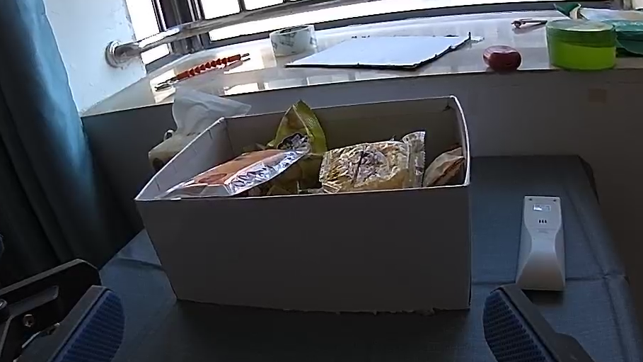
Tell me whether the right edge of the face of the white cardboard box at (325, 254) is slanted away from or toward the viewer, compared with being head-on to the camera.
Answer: Toward
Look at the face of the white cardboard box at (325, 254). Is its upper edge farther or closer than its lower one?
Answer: Closer
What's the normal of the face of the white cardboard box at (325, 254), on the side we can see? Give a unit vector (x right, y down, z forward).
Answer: x=-0.24, y=0.49, z=-0.84
